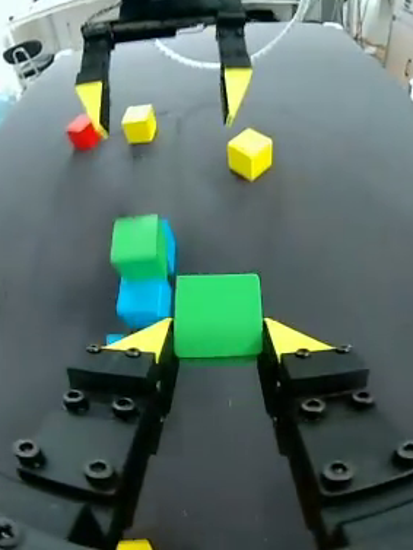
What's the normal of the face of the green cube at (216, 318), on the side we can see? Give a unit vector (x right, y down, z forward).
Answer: [-0.05, -0.39, -0.92]
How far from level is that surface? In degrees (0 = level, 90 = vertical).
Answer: 6 degrees
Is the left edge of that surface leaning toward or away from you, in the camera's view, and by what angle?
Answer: 1 degree away
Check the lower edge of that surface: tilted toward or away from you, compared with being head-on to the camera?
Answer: Toward
